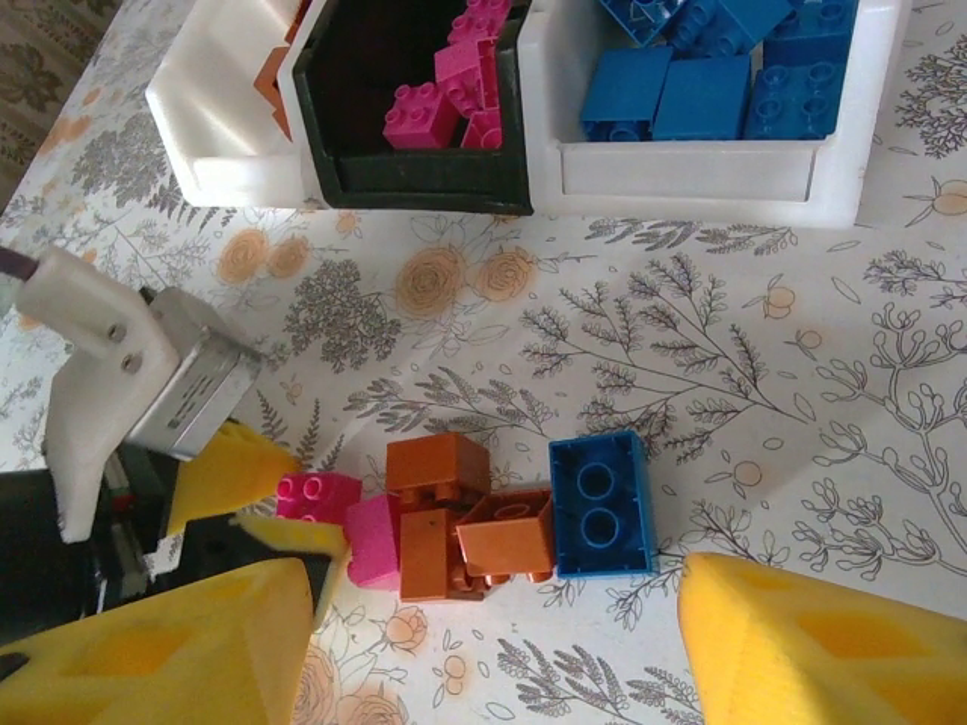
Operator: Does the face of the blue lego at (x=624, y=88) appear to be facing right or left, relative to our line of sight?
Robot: left
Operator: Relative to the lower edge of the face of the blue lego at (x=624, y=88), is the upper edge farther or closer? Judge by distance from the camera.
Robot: farther
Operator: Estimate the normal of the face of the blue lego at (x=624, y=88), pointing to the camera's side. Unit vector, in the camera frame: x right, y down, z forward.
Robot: (-0.43, -0.30, -0.85)
